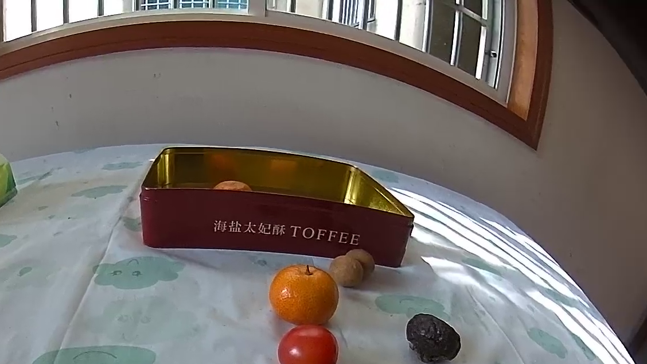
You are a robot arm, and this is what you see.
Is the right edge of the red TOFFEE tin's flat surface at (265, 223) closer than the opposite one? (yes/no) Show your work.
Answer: Normal (right, down, forward): [0.27, 0.26, -0.93]
Result: No.
